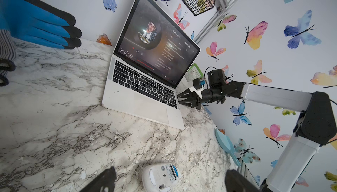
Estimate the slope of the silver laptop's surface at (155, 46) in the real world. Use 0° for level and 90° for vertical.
73°
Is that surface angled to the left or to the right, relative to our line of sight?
to the right
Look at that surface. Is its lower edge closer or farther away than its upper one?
farther away
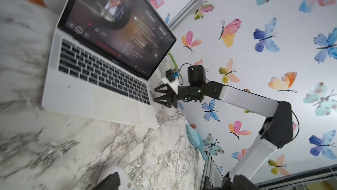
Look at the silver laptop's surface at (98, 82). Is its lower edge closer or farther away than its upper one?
closer
